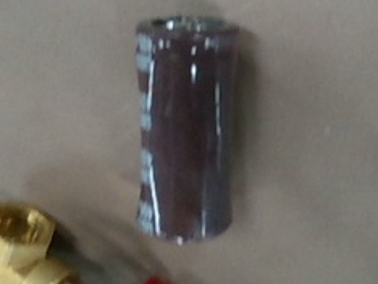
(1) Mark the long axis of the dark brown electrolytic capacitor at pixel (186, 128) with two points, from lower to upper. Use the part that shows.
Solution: (185, 241) and (187, 16)
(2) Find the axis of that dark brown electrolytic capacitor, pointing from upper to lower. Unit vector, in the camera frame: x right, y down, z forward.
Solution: [-0.01, 0.95, 0.31]
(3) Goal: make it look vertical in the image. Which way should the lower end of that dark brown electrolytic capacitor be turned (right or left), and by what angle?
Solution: 0°
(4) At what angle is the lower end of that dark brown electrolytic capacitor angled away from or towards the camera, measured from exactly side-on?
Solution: 17° away
